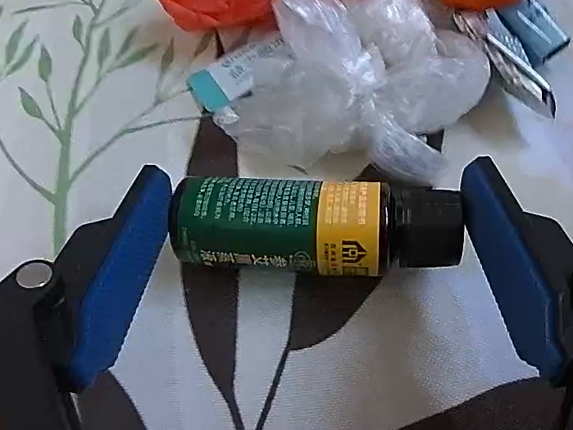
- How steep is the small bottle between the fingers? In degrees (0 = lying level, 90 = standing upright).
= 2 degrees
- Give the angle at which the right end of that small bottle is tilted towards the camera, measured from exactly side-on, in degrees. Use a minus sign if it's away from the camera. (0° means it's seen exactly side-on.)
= 5
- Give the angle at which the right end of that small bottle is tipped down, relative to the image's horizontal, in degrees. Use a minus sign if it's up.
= 4
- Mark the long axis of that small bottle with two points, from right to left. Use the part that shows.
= [463, 233] and [169, 213]
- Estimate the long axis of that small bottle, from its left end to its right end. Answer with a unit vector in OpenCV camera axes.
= (0.99, 0.08, -0.14)
